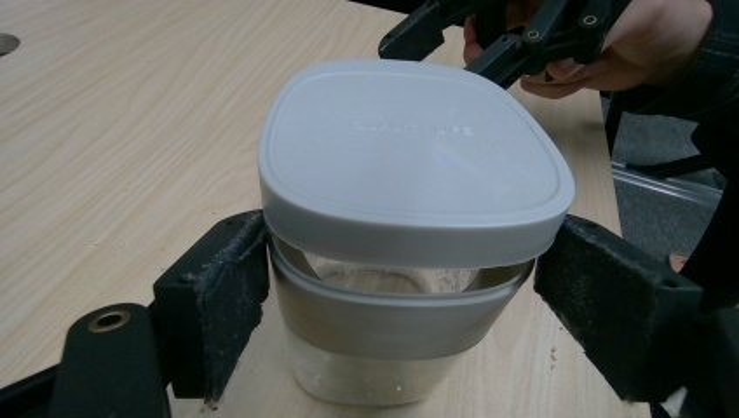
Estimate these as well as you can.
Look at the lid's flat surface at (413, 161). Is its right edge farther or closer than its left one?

farther

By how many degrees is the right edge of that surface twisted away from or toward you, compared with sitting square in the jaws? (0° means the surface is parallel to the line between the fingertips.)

away from me by 5 degrees

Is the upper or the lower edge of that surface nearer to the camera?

the lower edge

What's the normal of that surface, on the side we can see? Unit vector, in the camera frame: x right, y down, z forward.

(0.09, -0.70, -0.71)

